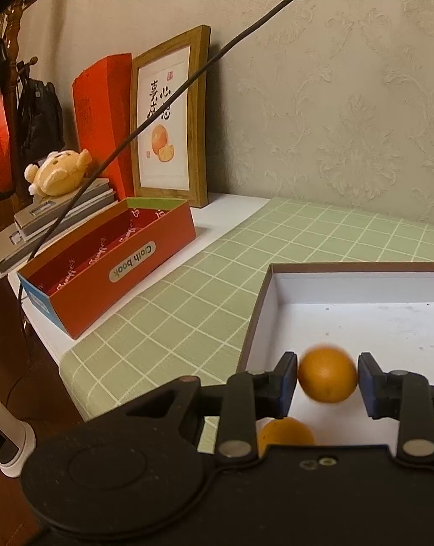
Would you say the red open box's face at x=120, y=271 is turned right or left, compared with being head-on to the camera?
Right
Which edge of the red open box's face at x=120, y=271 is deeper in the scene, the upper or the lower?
Lower
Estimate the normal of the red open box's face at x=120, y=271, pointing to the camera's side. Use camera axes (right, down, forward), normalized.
(0.77, 0.17, -0.62)
